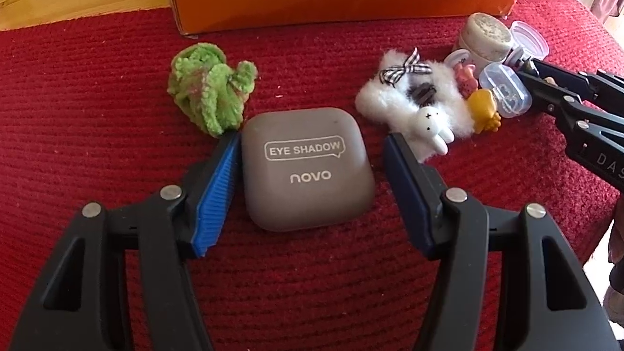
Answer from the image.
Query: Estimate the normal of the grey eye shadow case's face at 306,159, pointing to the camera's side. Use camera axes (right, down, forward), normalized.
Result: [0.08, -0.34, -0.94]
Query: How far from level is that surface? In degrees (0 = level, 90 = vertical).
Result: 2 deg
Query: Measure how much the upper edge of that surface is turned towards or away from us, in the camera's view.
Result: 23 deg away
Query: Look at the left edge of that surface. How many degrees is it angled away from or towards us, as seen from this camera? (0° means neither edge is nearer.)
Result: 4 deg towards
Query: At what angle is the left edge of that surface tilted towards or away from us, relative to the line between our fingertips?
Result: 4 deg towards
